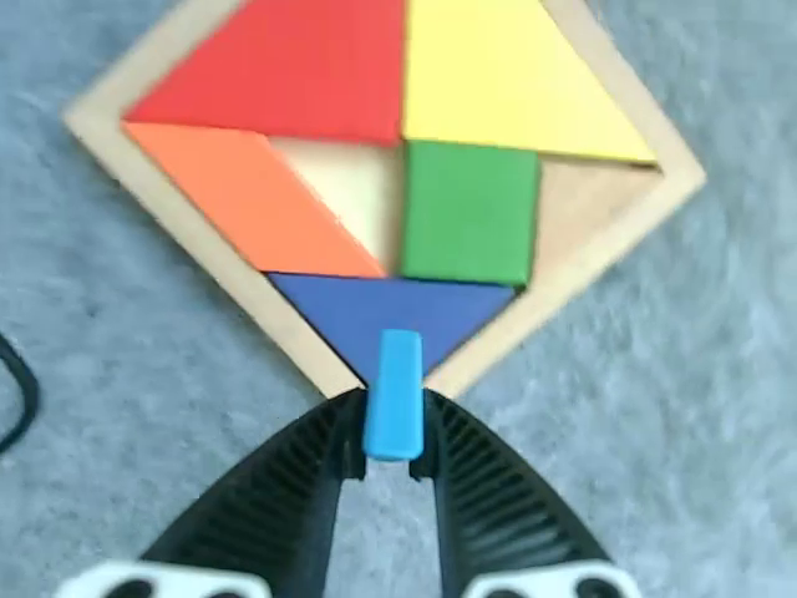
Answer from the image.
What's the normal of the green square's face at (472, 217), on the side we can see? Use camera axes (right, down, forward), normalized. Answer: [0.05, 0.15, -0.99]
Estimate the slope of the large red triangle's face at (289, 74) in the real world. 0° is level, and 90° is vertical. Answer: 0°
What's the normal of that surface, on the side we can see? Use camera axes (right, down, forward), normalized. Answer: [0.06, 0.14, -0.99]
